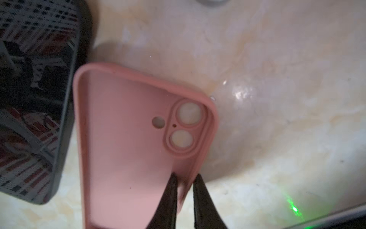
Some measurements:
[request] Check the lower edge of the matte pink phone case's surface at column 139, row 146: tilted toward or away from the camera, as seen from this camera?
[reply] away from the camera
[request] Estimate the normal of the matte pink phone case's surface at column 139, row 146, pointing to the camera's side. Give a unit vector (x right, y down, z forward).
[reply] (-0.03, 0.41, -0.91)
